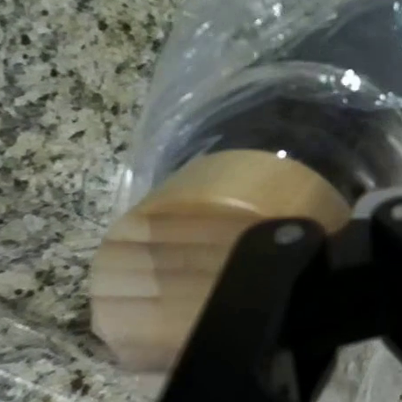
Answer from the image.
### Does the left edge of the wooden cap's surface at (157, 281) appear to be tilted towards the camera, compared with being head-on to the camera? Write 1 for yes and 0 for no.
0

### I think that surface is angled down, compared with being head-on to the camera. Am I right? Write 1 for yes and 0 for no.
1

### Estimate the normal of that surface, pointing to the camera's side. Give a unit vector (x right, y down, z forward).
[-0.37, 0.41, -0.83]

